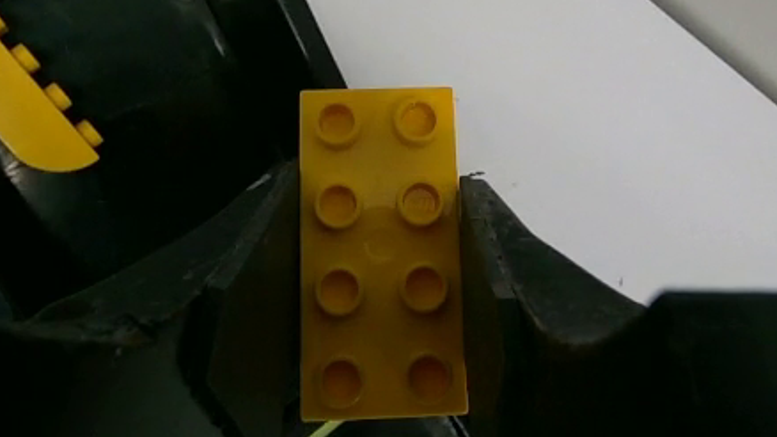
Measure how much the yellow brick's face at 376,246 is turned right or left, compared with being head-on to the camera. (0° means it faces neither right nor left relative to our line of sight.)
0°

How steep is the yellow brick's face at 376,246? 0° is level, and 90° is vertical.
29°

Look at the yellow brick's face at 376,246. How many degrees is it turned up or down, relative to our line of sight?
up by 4°

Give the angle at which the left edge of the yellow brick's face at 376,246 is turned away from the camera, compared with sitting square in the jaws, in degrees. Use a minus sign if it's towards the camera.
-3

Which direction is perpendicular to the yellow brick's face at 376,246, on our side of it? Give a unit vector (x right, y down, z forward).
(0.02, -0.11, -0.99)

